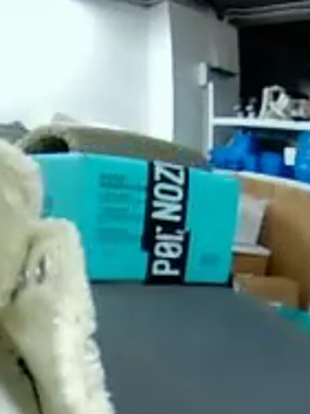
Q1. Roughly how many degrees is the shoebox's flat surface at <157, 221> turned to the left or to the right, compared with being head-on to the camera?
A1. 33 degrees to the right

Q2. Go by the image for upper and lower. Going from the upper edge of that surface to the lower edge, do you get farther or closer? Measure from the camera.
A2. farther

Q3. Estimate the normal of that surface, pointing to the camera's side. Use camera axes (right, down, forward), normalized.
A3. [0.54, 0.11, -0.83]

